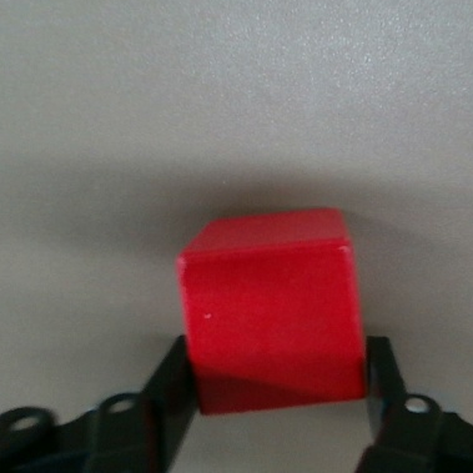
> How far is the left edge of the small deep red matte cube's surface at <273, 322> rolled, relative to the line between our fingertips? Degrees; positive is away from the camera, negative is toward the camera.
-1
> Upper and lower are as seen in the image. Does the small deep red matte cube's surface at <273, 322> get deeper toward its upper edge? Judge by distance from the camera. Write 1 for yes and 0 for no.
0
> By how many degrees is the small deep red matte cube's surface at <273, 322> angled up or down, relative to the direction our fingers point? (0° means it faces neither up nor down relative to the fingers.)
down by 1 degree
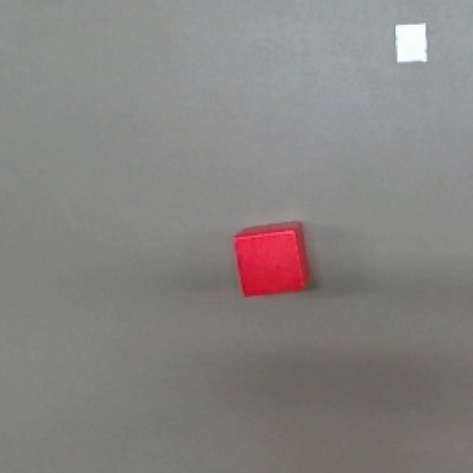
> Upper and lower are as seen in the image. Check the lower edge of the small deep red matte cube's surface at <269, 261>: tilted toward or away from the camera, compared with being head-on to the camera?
away
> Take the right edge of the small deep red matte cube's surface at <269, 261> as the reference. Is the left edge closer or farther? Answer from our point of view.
farther
